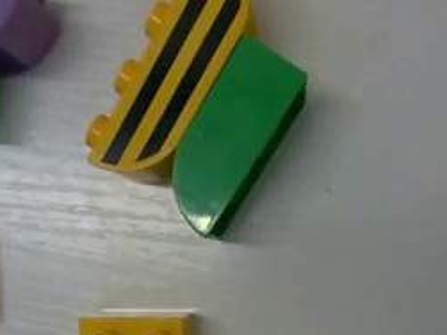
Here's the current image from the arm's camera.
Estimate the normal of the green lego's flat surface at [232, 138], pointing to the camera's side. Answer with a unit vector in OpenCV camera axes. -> [-0.09, -0.11, -0.99]
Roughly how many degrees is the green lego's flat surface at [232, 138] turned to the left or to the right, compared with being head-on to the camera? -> to the left by 5 deg
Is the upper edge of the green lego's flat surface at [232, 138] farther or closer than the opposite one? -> farther
